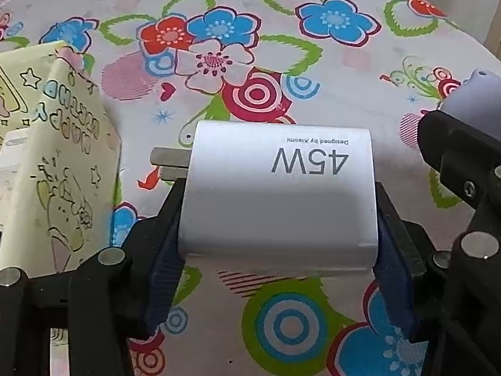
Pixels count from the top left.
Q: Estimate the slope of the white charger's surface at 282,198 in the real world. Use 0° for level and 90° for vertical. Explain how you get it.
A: Normal (right, down, forward): (-0.05, -0.39, -0.92)
Up: (-0.07, -0.49, -0.87)
Result: 6 degrees
